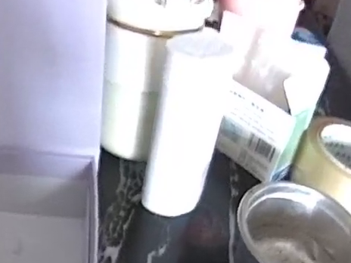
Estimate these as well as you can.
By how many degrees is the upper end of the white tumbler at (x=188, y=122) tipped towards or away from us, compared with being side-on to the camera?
31 degrees towards
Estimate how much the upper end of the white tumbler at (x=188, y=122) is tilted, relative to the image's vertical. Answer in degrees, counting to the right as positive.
11
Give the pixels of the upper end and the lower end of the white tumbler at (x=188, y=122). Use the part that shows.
(x=204, y=28) and (x=167, y=216)
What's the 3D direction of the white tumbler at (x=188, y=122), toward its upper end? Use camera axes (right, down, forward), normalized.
[0.17, -0.84, -0.52]
